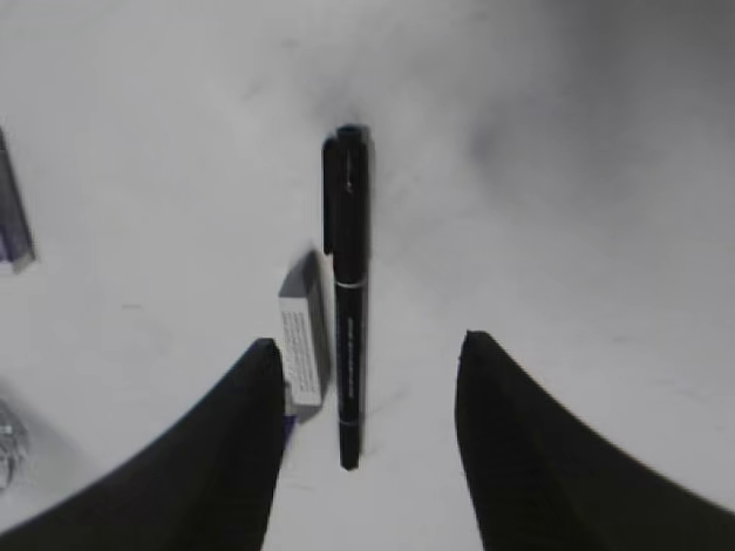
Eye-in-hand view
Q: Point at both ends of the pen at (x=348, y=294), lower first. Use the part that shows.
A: (x=352, y=469) and (x=343, y=126)
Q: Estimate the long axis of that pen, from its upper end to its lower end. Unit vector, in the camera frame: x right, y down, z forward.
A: x=0.00, y=0.86, z=0.52
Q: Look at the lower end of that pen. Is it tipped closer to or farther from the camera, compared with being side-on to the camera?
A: Farther.
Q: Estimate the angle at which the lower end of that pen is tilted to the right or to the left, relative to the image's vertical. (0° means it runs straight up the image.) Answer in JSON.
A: {"direction": "right", "degrees": 1}
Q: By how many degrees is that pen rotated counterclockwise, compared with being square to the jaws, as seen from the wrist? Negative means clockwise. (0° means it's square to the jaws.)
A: 0
